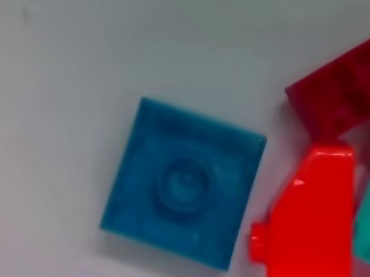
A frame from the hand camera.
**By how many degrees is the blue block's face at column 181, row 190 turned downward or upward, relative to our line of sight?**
downward by 6 deg

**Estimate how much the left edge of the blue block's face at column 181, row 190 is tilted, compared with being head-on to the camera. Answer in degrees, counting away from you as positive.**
6

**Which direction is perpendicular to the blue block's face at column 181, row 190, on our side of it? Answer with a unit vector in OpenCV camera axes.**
[-0.10, 0.04, -0.99]

